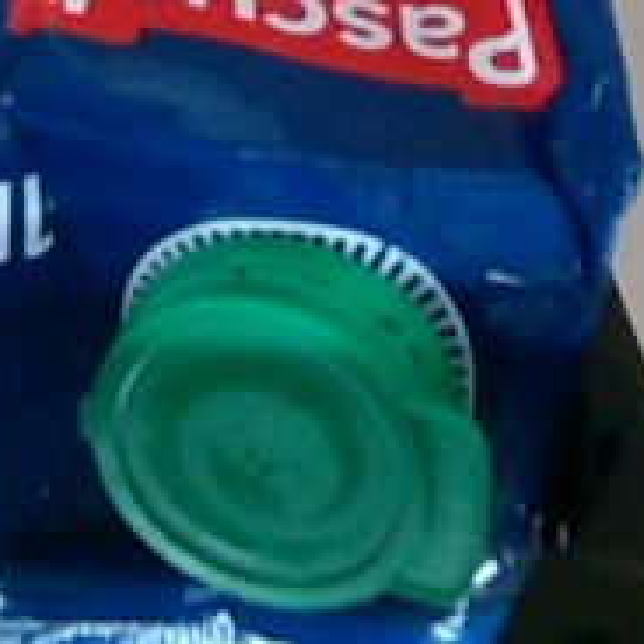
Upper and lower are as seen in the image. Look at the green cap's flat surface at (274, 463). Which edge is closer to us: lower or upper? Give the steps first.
Normal (right, down, forward): (-0.18, 0.58, -0.80)
Result: the upper edge

